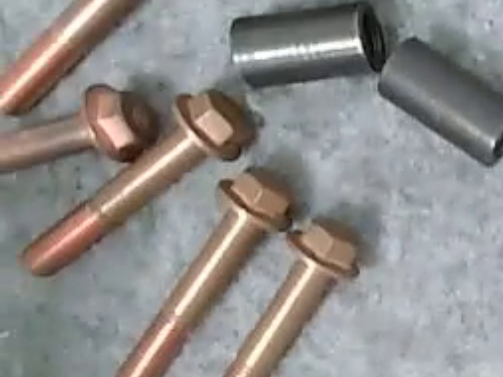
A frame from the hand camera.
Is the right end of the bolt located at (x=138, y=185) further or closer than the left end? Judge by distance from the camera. Closer.
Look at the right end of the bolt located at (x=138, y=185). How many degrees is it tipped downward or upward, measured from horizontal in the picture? Up by 38 deg.
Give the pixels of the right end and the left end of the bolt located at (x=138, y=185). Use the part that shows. (x=239, y=105) and (x=31, y=270)
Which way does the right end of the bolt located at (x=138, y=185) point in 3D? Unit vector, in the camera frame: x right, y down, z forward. (0.69, -0.57, -0.44)
